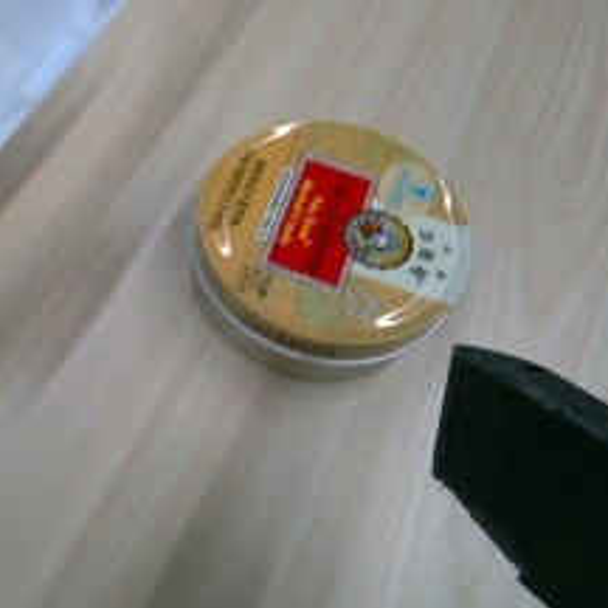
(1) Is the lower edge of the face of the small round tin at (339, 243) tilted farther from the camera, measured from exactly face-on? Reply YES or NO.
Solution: NO
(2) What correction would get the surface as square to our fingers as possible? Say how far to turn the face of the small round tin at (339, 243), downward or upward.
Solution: turn it 43 degrees downward
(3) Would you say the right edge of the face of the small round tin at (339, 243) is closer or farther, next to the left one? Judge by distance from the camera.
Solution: farther
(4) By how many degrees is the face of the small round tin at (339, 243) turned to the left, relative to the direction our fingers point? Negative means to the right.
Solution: -1
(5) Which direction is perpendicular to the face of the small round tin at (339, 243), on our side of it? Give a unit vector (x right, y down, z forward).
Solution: (0.24, -0.48, -0.84)
